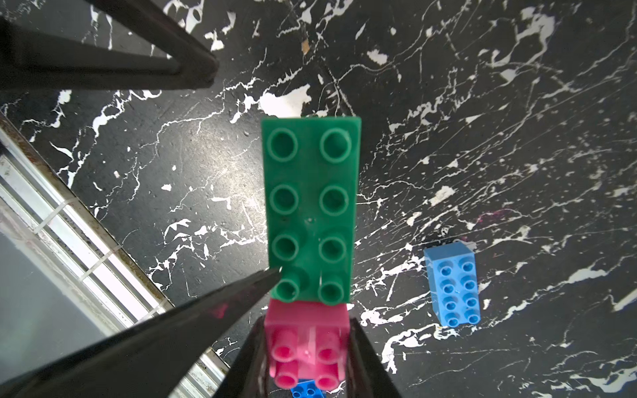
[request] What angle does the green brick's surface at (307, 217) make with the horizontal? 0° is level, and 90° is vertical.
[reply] 1 deg
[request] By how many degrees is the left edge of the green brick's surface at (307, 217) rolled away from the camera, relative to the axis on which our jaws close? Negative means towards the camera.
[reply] 4
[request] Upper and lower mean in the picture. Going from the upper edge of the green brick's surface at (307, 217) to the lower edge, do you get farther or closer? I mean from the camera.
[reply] Farther
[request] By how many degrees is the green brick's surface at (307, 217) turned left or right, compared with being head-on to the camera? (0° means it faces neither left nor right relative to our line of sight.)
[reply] Left by 5 deg
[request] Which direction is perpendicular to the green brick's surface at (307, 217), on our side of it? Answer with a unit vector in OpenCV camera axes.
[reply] [-0.04, 0.27, -0.96]
